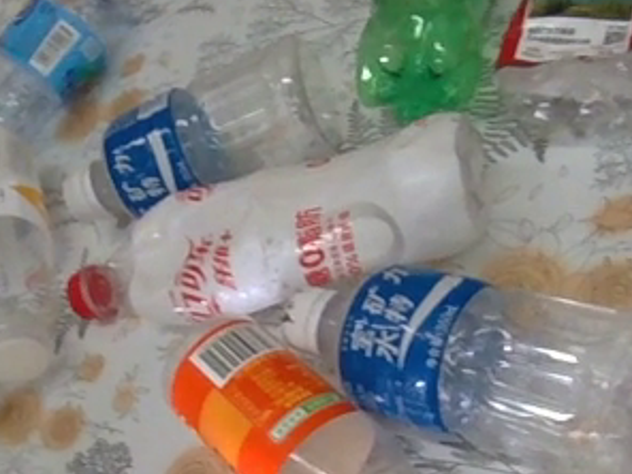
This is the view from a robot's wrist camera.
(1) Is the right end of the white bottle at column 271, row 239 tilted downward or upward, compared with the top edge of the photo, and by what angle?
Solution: upward by 17 degrees
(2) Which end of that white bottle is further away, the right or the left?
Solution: the left end
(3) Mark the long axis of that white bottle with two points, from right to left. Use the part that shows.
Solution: column 485, row 173 and column 70, row 302
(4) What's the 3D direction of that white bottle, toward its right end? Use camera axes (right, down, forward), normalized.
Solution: [0.88, -0.24, -0.40]
